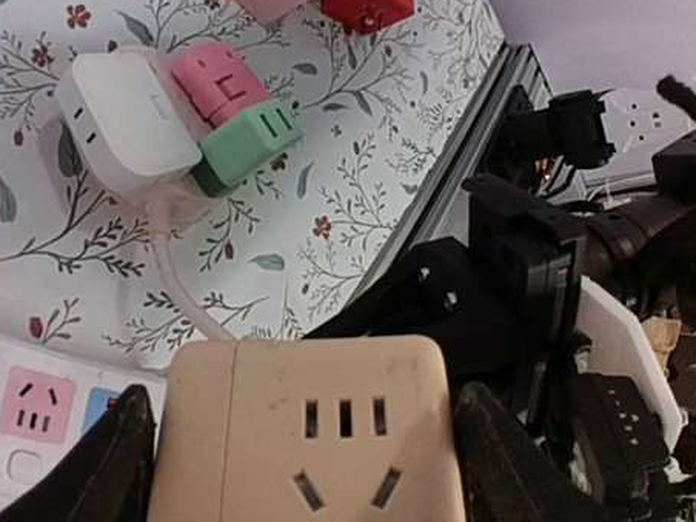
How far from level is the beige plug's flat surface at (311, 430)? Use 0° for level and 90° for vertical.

46°

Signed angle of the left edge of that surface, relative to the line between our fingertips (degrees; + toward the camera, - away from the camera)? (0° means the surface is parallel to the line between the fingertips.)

0

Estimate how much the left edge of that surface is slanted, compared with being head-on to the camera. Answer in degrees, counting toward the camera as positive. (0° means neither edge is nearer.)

1

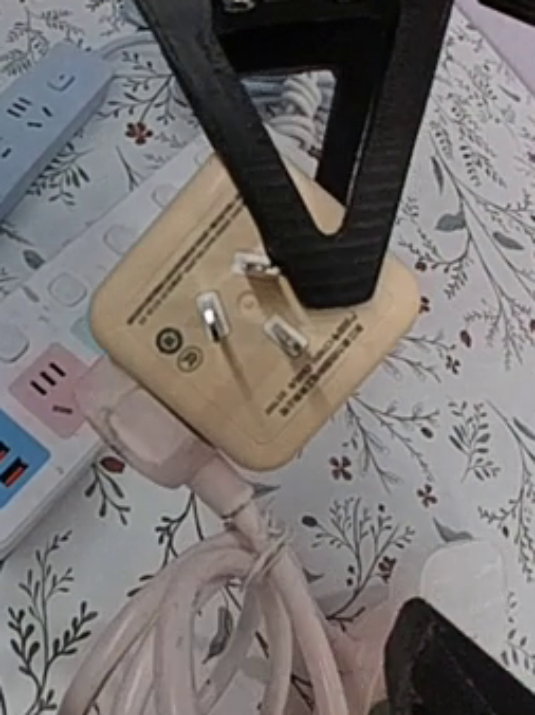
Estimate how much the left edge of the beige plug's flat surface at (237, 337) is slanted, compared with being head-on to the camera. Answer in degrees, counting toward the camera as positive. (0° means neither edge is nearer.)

3

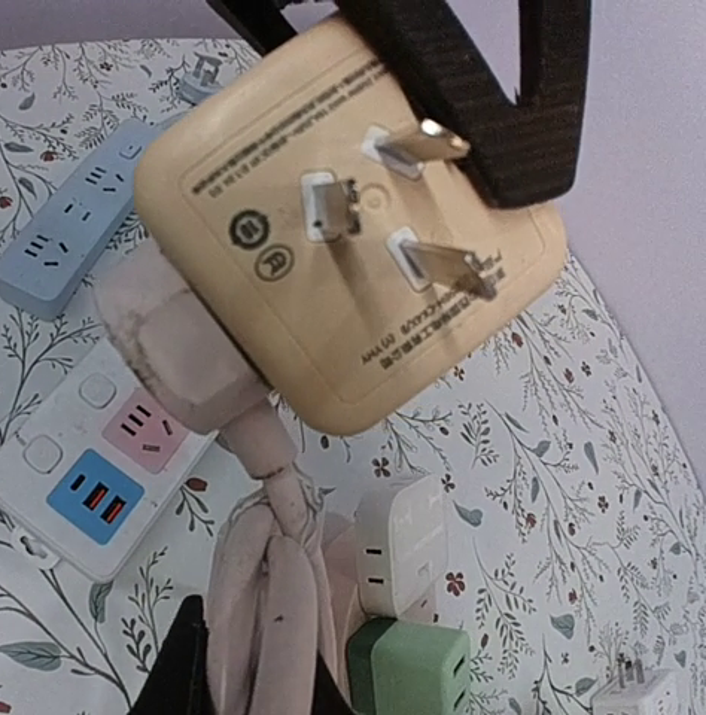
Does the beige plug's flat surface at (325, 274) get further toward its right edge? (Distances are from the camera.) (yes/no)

yes

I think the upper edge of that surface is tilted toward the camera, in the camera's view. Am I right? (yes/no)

yes

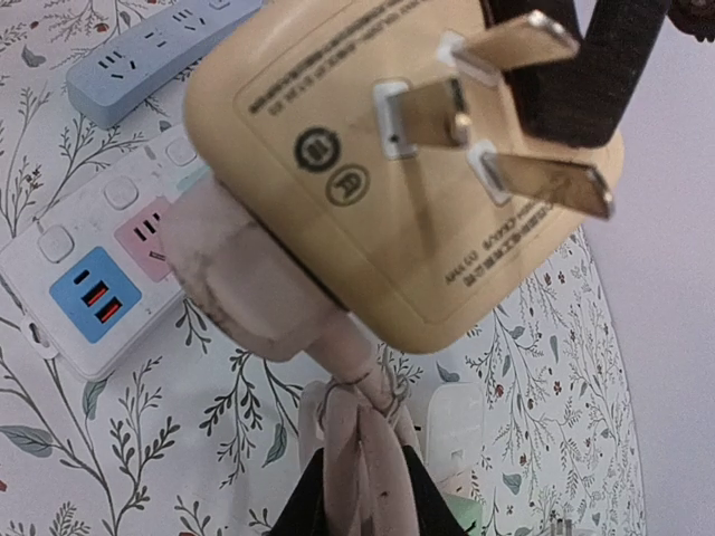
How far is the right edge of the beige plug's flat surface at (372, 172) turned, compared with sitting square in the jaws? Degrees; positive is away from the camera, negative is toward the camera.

11

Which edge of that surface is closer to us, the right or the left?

left

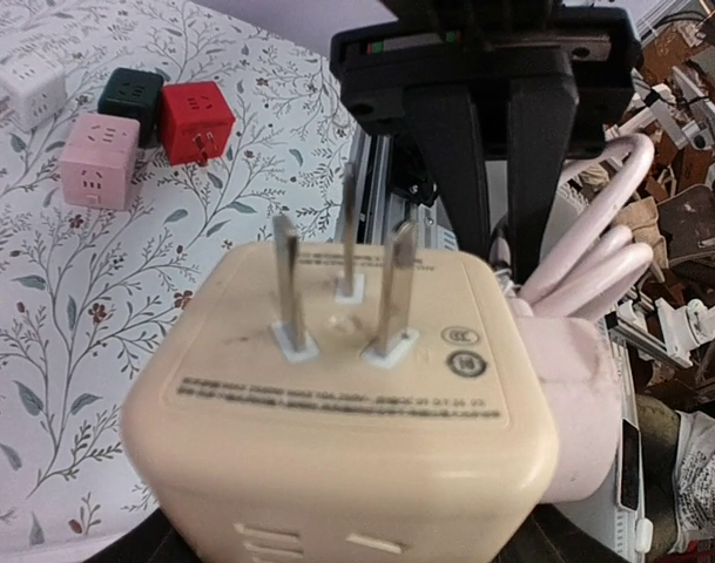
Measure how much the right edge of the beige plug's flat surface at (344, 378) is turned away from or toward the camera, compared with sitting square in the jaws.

away by 1°

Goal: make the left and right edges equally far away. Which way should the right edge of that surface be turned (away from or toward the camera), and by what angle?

0°

